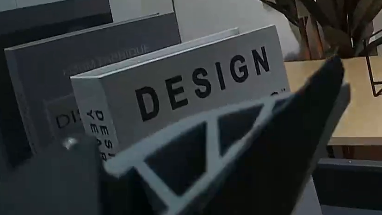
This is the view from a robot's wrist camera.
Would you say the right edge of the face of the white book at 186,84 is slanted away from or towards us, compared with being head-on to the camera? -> away from us
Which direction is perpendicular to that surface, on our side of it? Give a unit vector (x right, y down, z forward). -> (0.58, 0.01, -0.82)
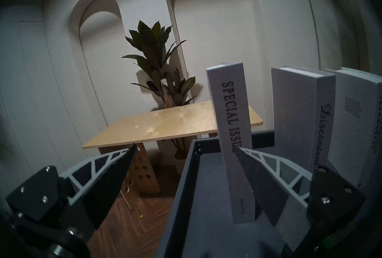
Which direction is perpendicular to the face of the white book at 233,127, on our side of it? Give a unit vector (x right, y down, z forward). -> (-0.01, 0.42, -0.91)
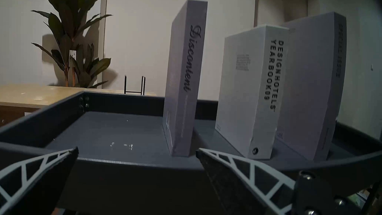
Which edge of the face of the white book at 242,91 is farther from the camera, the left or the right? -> the left edge
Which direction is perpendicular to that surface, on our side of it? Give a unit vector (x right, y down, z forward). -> (-0.96, -0.04, -0.27)
